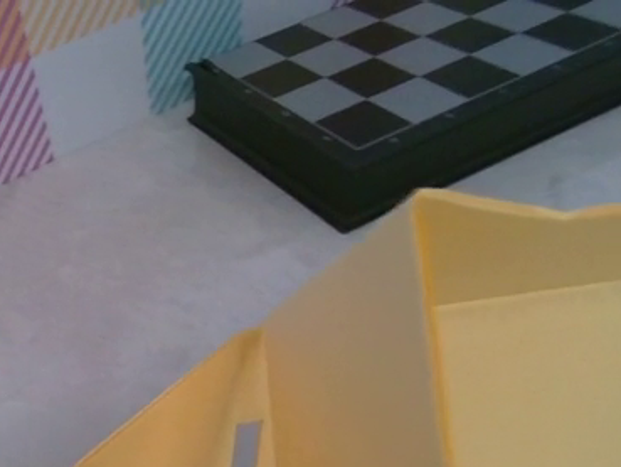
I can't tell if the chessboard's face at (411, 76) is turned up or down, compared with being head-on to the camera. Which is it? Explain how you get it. Normal (right, down, forward): [0.06, -0.79, -0.61]
Result: up
